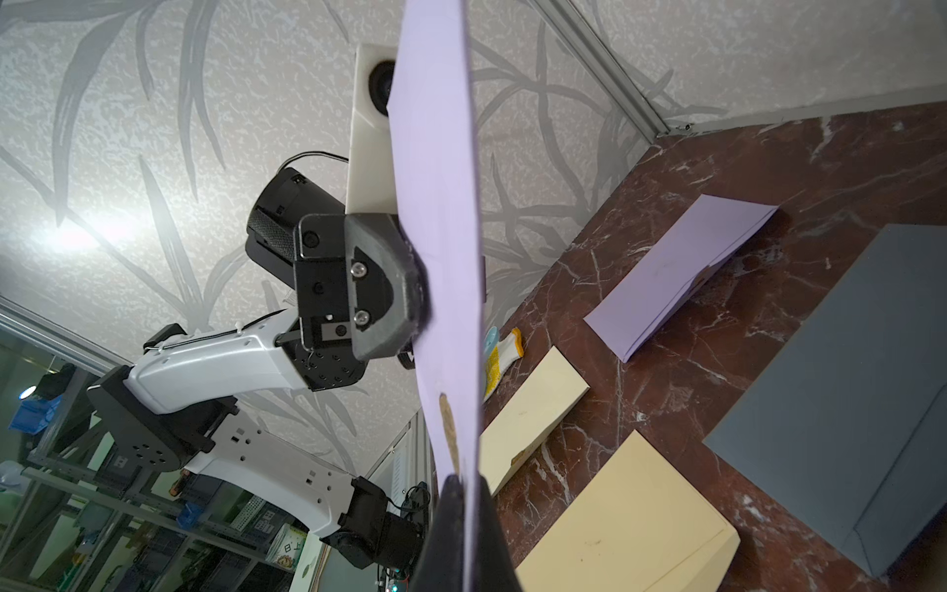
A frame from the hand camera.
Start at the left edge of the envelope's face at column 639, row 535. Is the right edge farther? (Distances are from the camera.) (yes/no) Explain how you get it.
Normal (right, down, forward): (-0.76, -0.56, -0.34)
Result: No
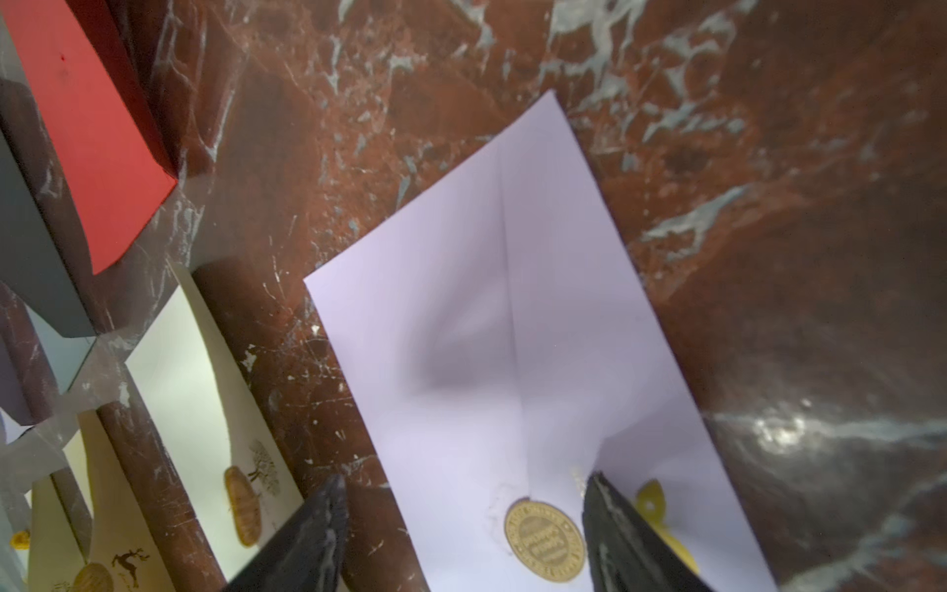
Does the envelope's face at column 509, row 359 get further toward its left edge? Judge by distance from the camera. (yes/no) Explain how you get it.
Normal (right, down, forward): (-0.39, 0.15, -0.91)
Result: Yes
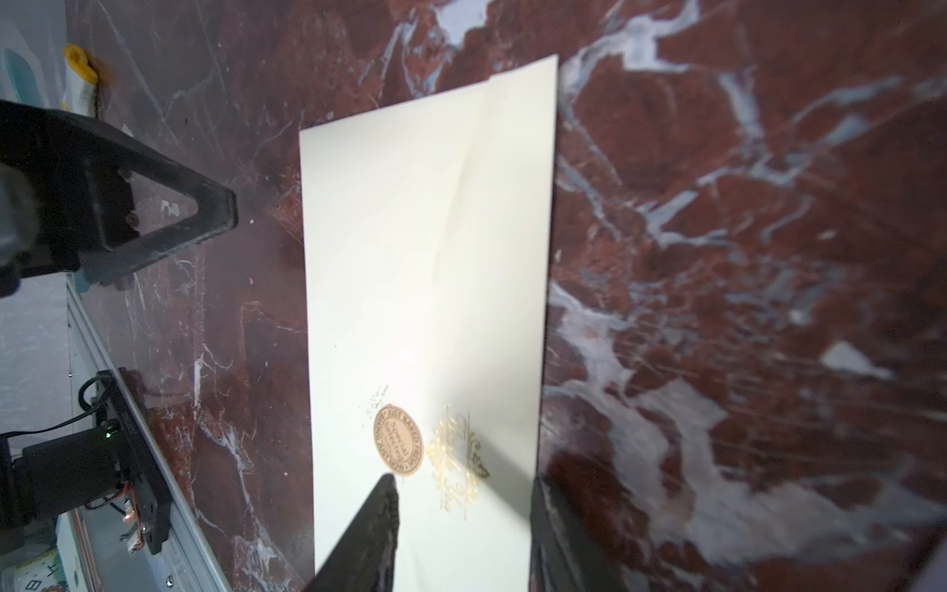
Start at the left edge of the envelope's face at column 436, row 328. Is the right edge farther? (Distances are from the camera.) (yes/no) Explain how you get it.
Normal (right, down, forward): (-0.52, 0.08, -0.85)
Result: No
